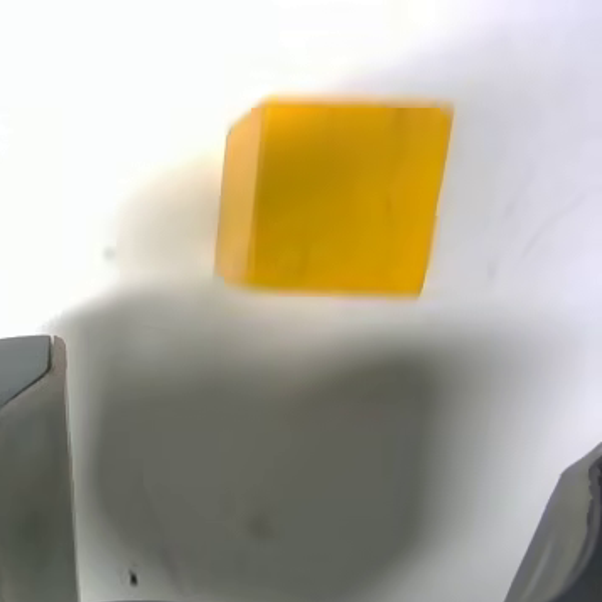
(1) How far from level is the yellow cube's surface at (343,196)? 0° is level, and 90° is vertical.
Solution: 2°
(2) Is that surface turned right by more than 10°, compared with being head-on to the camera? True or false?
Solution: true
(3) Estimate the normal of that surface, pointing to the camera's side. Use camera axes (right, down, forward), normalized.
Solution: (0.26, 0.10, -0.96)
